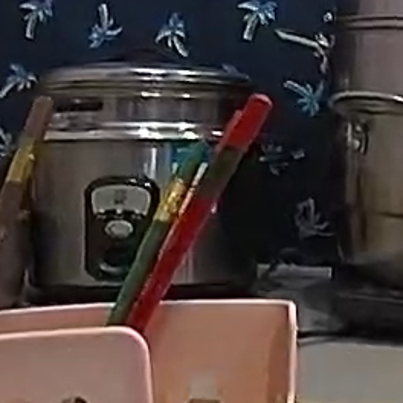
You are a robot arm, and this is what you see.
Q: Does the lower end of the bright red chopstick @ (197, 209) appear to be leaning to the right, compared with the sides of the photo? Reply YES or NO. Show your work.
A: Ends: lower (133, 329); upper (264, 93)
Result: NO
